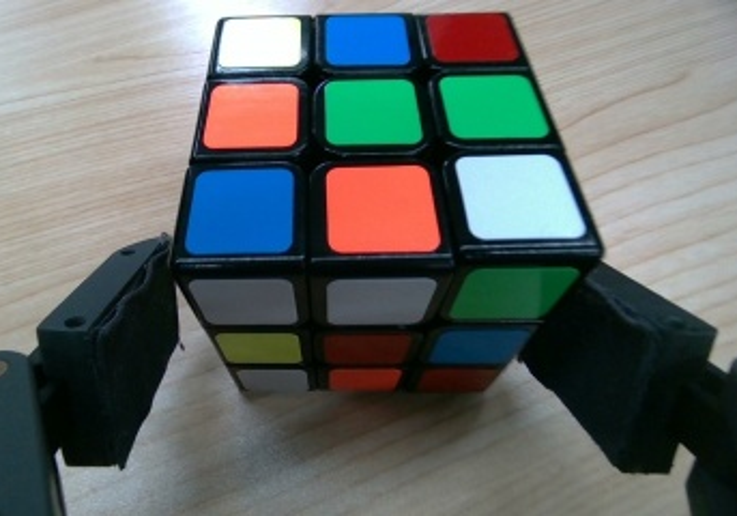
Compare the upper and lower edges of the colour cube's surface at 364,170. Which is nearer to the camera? lower
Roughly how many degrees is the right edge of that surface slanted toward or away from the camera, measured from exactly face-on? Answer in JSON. {"direction": "away", "degrees": 4}
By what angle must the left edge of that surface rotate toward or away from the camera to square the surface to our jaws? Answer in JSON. {"turn": "toward", "degrees": 4}
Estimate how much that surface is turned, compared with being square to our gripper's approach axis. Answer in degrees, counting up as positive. 45
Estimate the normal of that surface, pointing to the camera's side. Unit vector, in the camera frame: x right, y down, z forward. x=0.07, y=-0.46, z=-0.88
